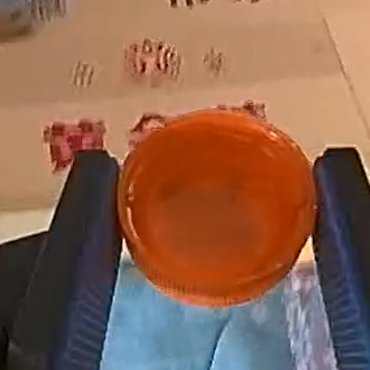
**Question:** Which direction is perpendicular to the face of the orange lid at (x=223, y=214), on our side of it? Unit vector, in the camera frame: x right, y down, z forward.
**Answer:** (-0.03, 0.03, -1.00)

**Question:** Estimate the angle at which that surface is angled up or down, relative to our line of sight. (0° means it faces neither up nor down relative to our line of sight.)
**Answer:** down by 4°

